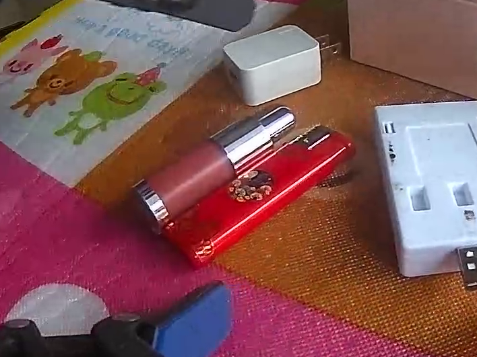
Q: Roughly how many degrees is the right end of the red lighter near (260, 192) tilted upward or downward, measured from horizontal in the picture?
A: 35 degrees upward.
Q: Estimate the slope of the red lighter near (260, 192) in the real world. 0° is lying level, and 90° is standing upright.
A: 1 degree.
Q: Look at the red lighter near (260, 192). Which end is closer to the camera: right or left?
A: The left end.
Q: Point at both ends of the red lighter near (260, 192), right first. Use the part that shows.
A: (346, 134) and (175, 252)
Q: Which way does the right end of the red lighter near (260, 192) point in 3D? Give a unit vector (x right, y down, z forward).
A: [0.78, -0.51, 0.36]
